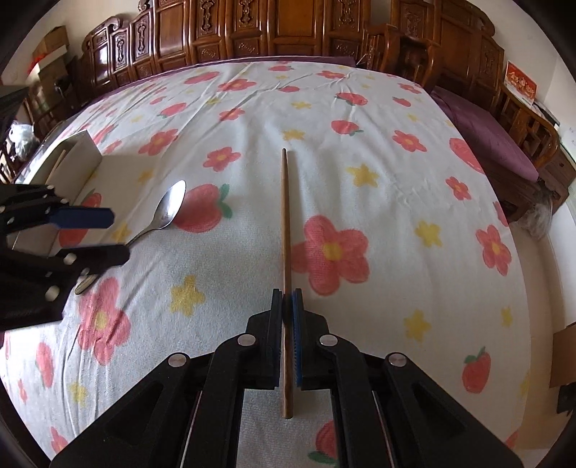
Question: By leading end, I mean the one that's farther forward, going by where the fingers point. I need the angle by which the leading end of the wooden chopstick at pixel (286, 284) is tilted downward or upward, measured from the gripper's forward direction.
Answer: 45° up

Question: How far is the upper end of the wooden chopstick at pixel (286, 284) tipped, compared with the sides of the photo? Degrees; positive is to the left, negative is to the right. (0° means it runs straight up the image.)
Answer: 1

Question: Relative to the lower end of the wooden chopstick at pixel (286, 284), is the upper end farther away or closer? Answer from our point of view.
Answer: Farther away

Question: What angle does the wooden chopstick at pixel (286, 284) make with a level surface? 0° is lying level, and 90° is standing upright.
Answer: 0°

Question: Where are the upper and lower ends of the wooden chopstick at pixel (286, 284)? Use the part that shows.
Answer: (284, 148) and (289, 418)

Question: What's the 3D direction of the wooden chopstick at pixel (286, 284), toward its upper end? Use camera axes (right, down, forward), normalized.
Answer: (-0.02, -0.84, 0.53)

